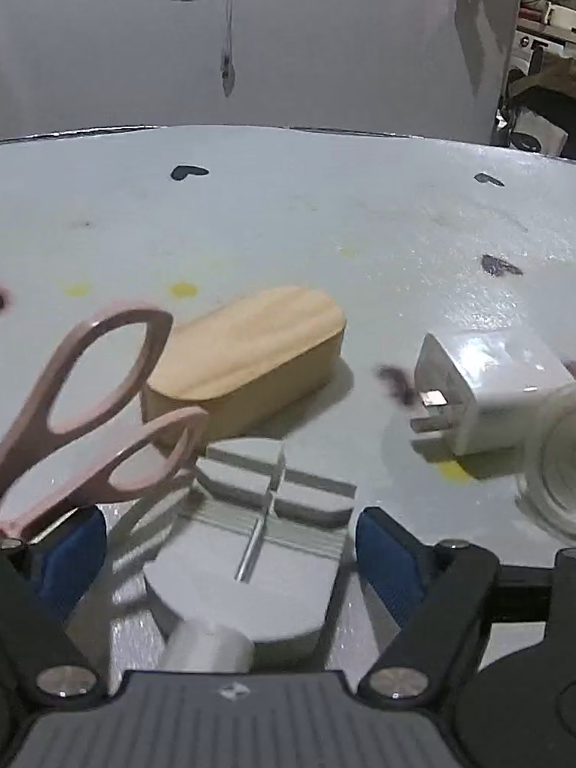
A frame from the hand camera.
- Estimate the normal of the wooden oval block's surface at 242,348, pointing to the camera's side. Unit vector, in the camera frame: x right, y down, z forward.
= x=0.13, y=-0.73, z=-0.67
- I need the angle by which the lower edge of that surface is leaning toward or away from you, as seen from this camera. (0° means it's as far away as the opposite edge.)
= 51 degrees toward me.
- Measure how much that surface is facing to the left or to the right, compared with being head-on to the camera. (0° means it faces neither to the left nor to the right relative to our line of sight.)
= 7 degrees to the right.
